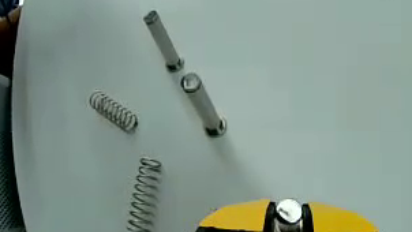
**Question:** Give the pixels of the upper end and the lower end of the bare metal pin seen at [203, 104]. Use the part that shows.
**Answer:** [187, 73] and [220, 135]

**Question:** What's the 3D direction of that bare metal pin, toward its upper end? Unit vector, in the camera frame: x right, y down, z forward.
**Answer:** [-0.27, -0.47, -0.84]

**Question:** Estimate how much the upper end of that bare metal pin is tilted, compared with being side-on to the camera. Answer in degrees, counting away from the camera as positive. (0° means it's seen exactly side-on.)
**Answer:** -56

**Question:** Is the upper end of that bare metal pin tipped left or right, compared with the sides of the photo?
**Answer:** left

